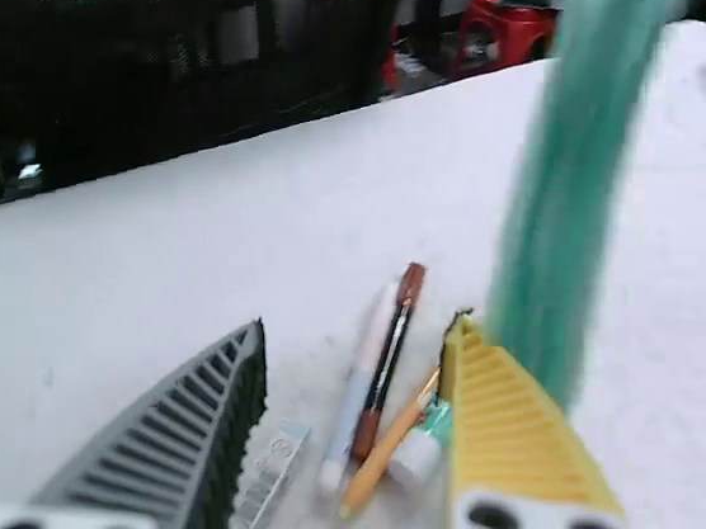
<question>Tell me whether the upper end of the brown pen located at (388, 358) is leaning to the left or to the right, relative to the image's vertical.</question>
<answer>right</answer>
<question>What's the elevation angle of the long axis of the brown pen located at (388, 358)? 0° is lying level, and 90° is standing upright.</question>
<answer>4°</answer>
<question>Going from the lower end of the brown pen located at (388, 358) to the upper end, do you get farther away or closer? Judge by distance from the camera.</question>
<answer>farther away</answer>
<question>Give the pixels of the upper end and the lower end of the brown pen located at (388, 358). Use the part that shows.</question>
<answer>(418, 263) and (357, 460)</answer>
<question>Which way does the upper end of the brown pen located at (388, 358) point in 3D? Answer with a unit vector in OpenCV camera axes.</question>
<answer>(0.28, -0.61, 0.74)</answer>
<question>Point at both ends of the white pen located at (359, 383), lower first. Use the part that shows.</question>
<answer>(323, 496) and (393, 281)</answer>
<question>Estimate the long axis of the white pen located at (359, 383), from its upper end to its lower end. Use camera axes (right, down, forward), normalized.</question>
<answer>(-0.26, 0.59, -0.76)</answer>
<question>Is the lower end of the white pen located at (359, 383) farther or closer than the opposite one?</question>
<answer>closer</answer>
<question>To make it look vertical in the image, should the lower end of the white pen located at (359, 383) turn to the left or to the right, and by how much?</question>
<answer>turn it 18° right</answer>
